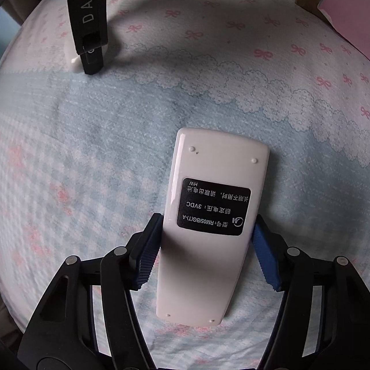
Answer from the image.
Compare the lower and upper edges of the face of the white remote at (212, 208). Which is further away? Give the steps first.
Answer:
Normal (right, down, forward): (-0.12, 0.12, -0.99)
Result: lower
